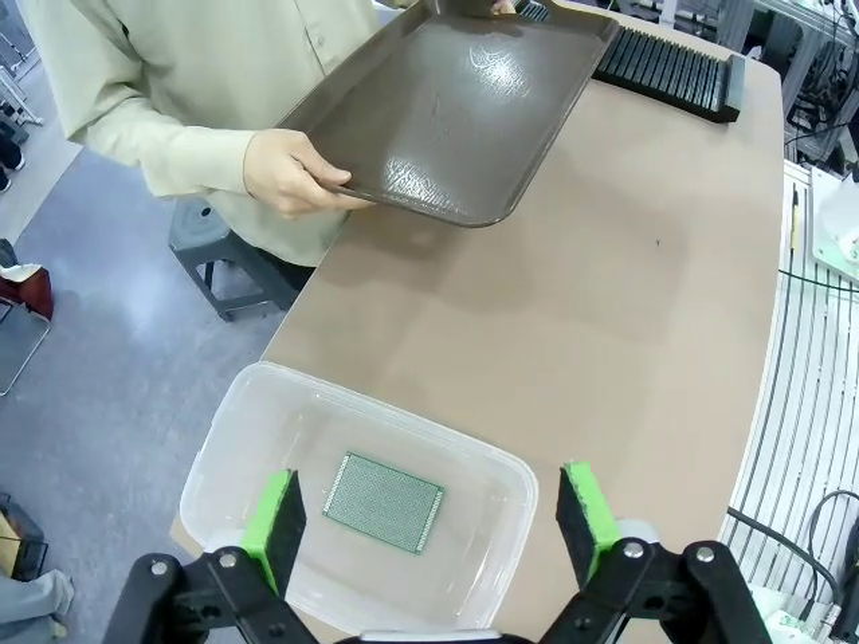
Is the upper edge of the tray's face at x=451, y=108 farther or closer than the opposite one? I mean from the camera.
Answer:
farther
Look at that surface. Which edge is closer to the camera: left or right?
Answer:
right
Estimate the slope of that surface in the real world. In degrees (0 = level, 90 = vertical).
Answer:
5°
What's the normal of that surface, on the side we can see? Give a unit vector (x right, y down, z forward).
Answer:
x=-0.18, y=-0.45, z=-0.87
